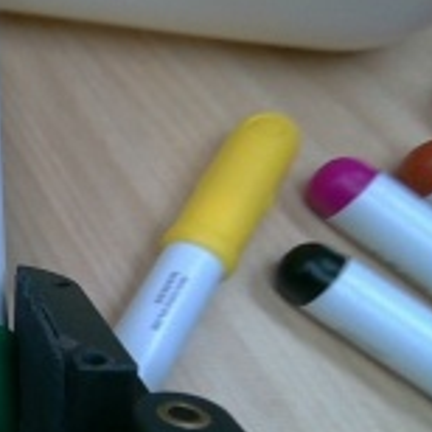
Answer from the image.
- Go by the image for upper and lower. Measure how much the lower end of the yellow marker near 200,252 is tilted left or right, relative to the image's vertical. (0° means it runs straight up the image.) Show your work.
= Ends: lower 127,375; upper 281,114
Result: 30° left.
